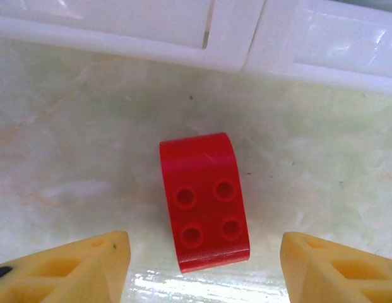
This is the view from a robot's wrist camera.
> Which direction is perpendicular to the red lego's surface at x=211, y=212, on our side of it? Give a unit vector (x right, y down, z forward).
(0.06, -0.06, -1.00)
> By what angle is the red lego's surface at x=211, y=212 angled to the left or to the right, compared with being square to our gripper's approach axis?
7° to the right.
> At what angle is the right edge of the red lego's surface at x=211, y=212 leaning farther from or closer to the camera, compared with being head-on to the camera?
7° farther from the camera.
